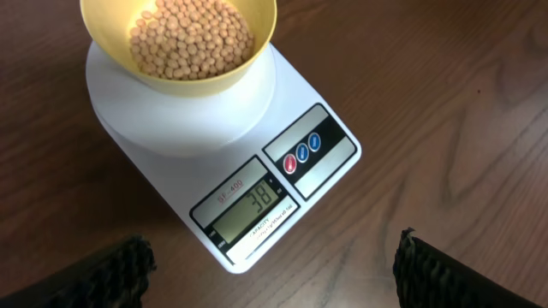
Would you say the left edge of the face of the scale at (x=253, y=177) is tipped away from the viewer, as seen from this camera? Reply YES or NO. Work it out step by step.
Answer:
Normal (right, down, forward): x=0.24, y=-0.18, z=-0.95
Result: NO
